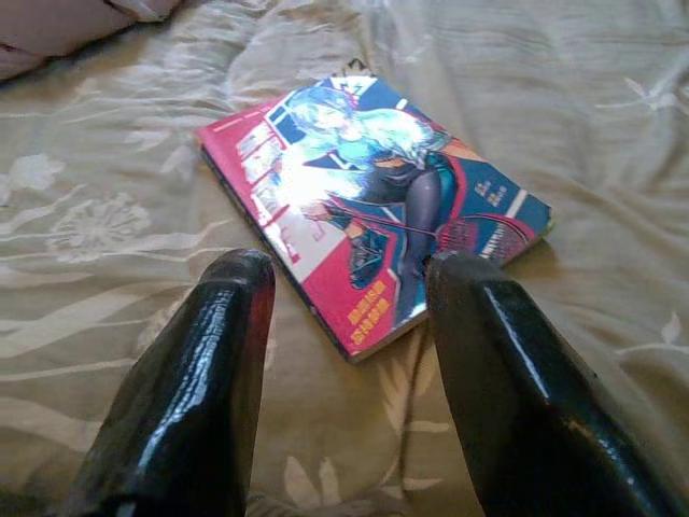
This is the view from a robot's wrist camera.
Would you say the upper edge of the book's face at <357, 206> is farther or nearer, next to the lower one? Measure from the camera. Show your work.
Normal (right, down, forward): (-0.06, -0.56, -0.83)
Result: farther
